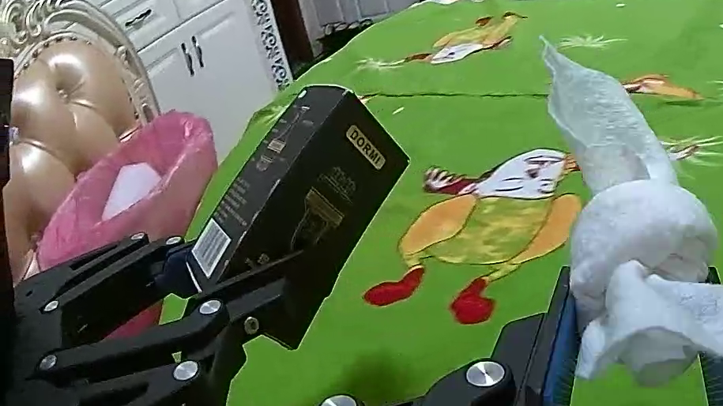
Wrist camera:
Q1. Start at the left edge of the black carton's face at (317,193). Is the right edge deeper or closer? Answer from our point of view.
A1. Deeper.

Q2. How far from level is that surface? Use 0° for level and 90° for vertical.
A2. 79°.

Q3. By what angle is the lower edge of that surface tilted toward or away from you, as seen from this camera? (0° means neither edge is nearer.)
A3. Away from me by 7°.

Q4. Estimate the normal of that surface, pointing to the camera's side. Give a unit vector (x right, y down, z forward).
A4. [0.46, 0.12, -0.88]

